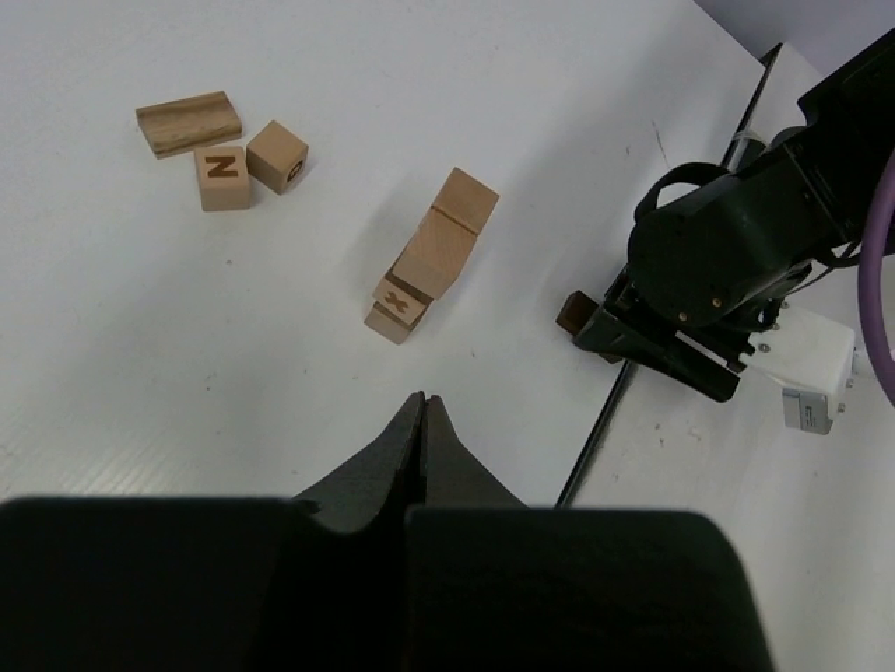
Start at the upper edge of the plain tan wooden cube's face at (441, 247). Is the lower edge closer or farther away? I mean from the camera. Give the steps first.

Normal (right, down, forward): [0.33, -0.30, -0.90]
Result: Closer.

